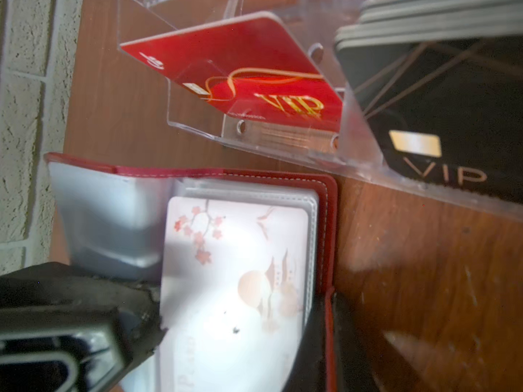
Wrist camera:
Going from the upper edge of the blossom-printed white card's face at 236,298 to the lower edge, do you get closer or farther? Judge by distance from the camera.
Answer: farther
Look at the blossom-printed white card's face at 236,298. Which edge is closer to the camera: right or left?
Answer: right
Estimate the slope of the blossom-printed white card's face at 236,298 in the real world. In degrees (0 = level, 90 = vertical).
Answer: 18°
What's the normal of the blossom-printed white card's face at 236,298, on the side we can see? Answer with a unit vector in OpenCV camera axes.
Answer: (-0.51, 0.07, -0.85)
